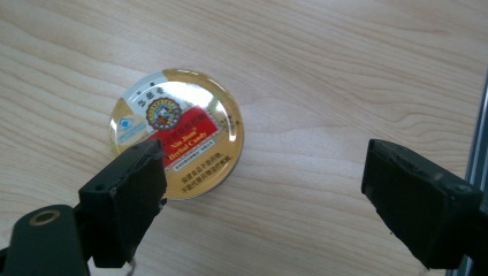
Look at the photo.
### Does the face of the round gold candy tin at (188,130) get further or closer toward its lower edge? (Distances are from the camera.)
Closer

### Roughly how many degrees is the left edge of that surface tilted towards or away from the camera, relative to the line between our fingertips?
Towards by 4°

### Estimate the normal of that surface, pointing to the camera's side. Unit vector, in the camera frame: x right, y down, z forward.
(0.08, -0.13, -0.99)

